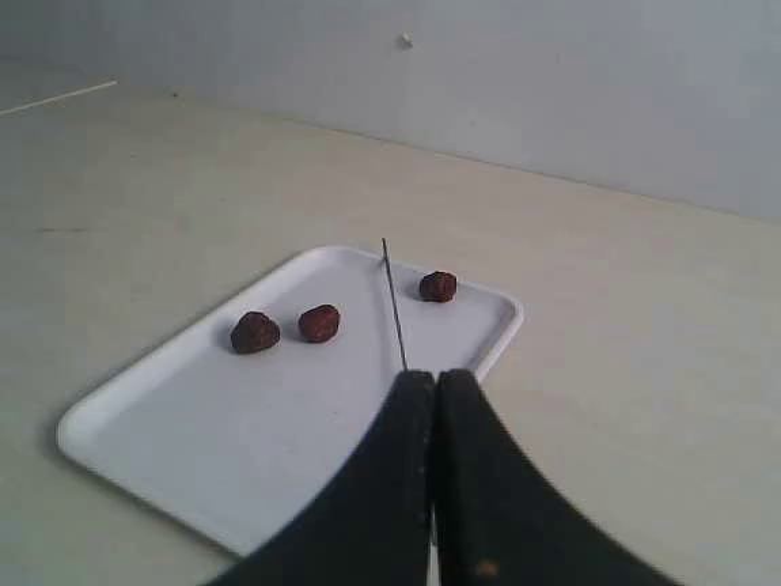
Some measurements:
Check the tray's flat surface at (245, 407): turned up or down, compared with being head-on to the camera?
Up
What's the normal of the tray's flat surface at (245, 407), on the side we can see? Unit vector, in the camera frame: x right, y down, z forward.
[-0.01, -0.83, -0.56]
